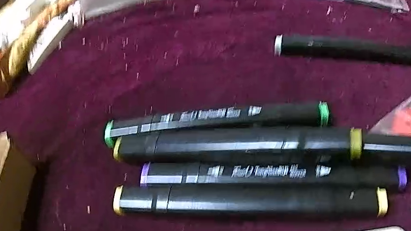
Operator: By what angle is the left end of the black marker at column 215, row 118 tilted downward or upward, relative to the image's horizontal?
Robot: 4° down
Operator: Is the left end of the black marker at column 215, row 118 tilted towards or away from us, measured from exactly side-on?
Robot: away
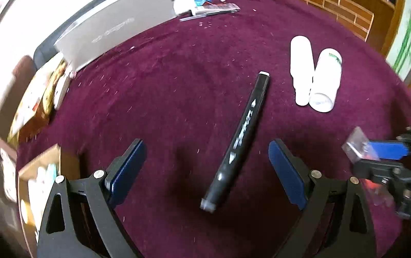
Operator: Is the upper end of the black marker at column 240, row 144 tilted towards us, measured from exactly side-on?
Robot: no
